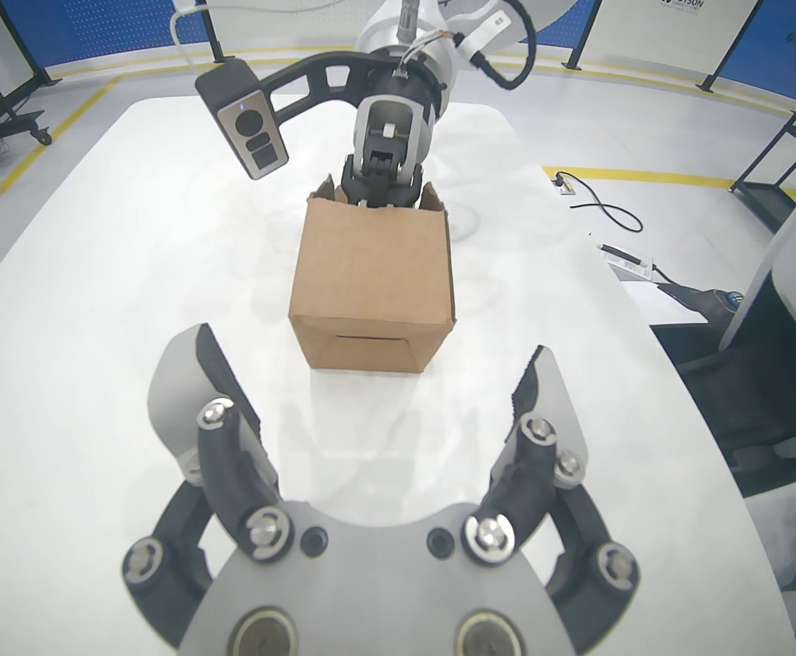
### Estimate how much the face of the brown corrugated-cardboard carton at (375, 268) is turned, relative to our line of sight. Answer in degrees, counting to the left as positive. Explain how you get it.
Normal (right, down, forward): (0.12, -0.38, -0.92)
Result: -3

